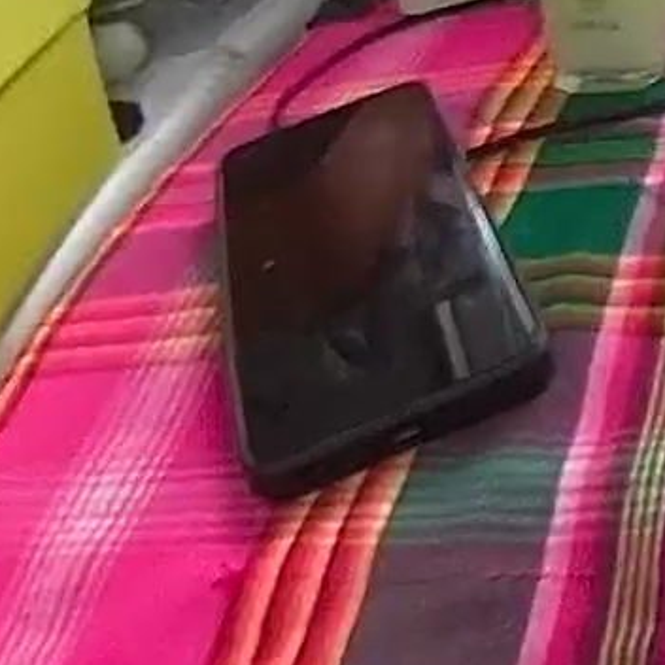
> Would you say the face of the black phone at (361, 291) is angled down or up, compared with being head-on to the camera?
Up
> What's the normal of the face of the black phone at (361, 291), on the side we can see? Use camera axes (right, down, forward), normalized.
[-0.31, -0.77, -0.56]
